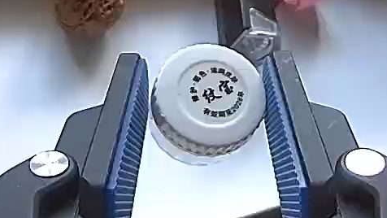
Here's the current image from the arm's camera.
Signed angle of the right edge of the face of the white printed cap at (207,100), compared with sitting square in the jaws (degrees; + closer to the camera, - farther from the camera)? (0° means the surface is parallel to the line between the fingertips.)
-7
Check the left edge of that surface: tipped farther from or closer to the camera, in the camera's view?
closer to the camera
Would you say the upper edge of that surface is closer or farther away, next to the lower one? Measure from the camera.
farther away
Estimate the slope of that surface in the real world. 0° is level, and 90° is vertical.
7 degrees
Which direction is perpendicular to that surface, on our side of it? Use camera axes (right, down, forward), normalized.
(0.11, -0.35, -0.93)
